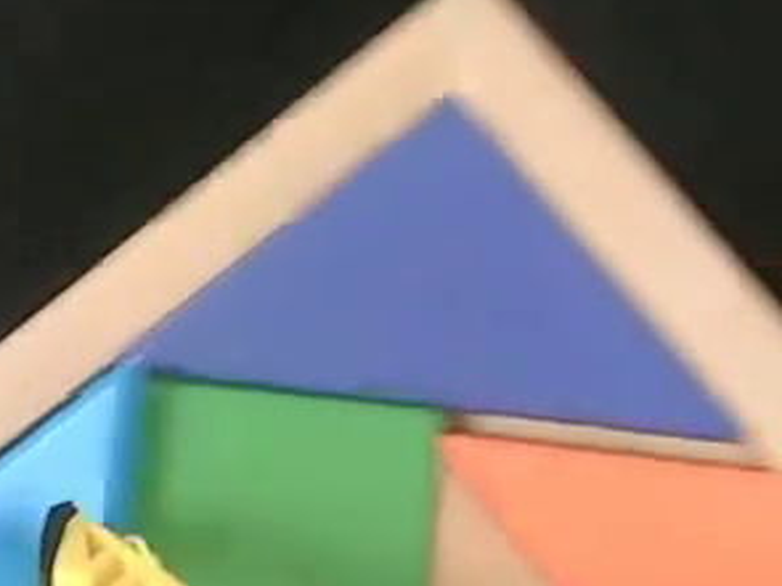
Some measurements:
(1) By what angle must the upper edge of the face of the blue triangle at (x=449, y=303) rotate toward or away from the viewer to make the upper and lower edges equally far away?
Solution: Turn it toward the viewer by 3°.
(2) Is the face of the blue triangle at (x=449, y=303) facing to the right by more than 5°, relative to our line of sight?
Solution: Yes.
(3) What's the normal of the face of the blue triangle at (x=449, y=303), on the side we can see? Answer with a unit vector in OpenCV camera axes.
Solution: (0.20, -0.06, -0.98)
